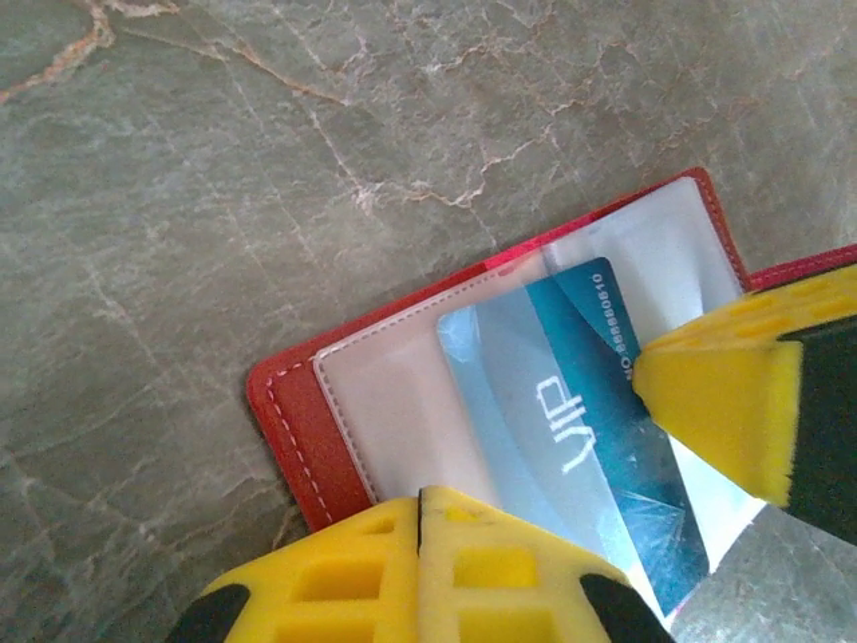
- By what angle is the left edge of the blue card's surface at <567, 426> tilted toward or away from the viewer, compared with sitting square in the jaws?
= toward by 28°
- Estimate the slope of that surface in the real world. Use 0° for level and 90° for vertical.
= 6°
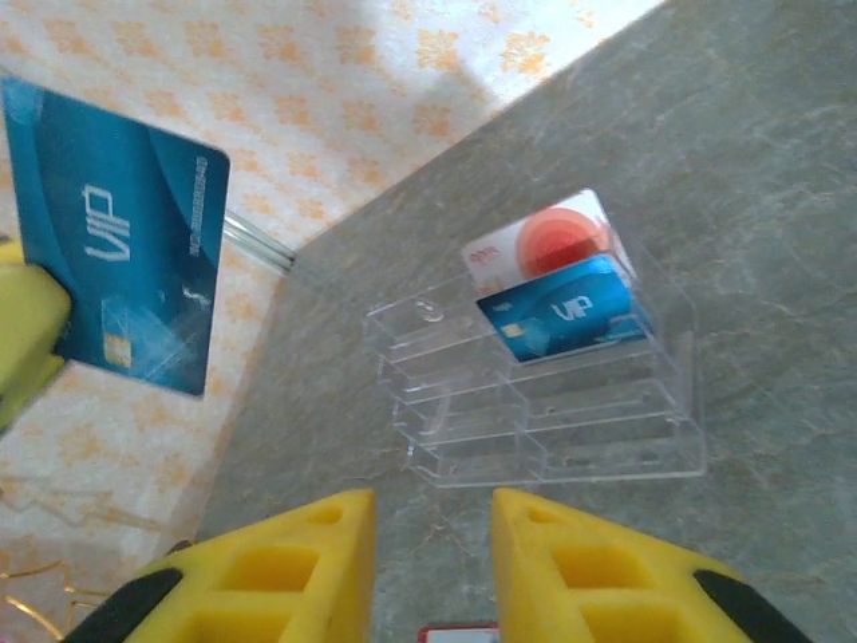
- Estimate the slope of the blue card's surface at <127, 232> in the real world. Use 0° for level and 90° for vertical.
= 75°
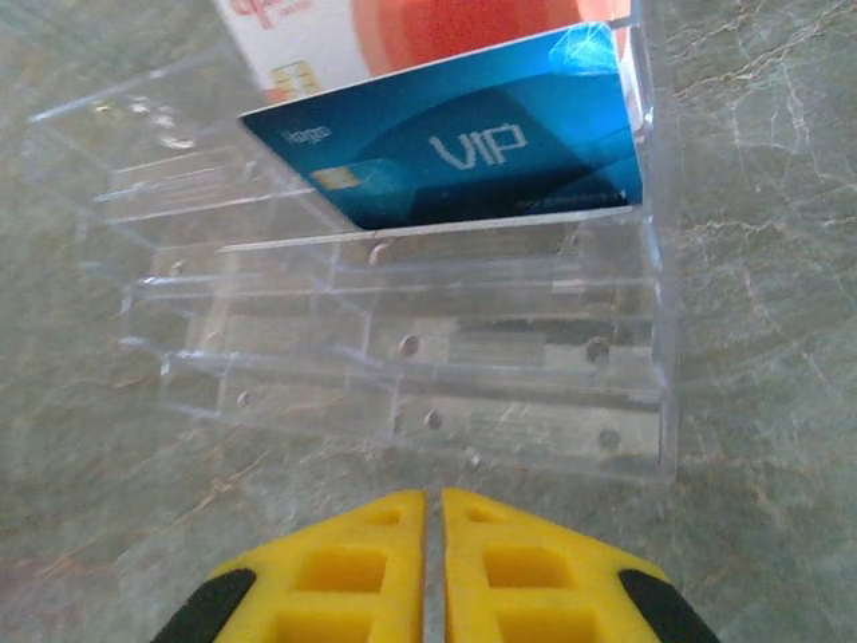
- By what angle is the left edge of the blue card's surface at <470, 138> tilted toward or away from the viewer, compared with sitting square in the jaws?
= away by 11°
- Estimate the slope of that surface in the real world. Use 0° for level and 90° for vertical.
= 77°
